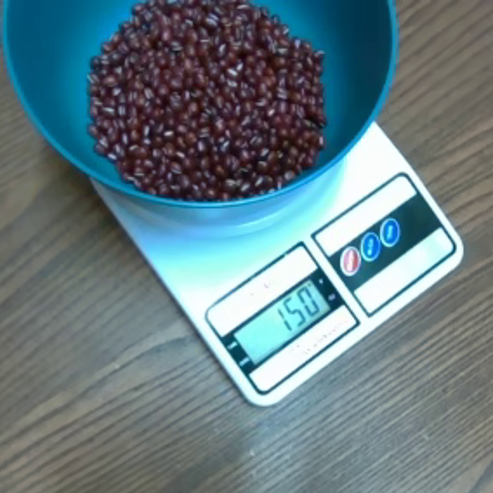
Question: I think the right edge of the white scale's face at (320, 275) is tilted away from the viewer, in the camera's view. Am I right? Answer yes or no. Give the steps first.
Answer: Normal (right, down, forward): [0.11, -0.20, -0.97]
Result: yes

